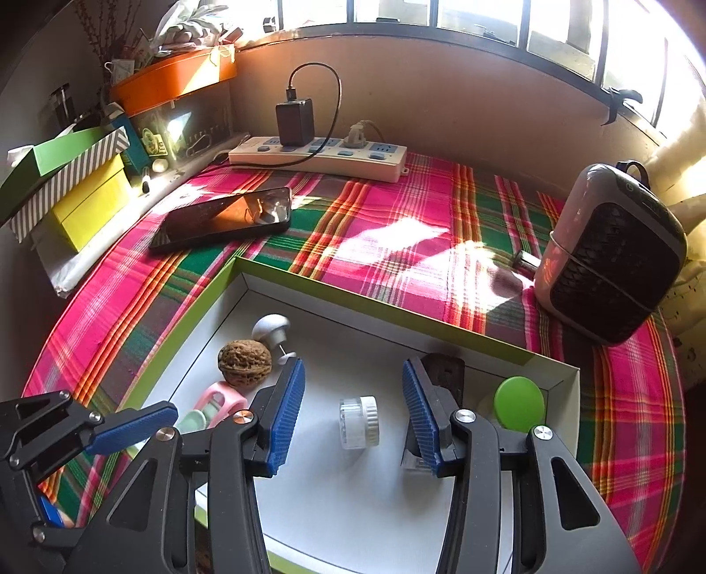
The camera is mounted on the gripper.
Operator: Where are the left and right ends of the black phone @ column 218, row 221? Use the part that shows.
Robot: column 145, row 240 and column 293, row 206
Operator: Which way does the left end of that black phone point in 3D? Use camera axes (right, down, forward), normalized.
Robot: x=-0.98, y=0.15, z=-0.13
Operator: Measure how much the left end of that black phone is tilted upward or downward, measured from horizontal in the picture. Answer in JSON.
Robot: {"direction": "down", "degrees": 13}
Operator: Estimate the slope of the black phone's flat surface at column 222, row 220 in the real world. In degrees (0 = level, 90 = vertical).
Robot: 0 deg
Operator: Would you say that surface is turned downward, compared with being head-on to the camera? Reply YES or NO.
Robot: NO
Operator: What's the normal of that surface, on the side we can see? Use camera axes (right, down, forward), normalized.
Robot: x=0.00, y=-0.64, z=-0.76
